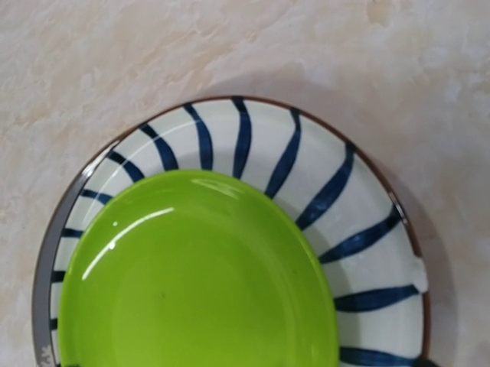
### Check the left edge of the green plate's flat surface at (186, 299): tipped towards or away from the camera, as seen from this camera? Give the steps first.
Normal (right, down, forward): x=-0.39, y=-0.19, z=-0.90
Result: away

